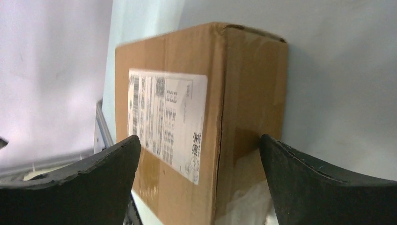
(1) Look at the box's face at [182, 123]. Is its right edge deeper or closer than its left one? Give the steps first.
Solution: Normal (right, down, forward): [-0.77, 0.06, -0.64]
Result: Closer.
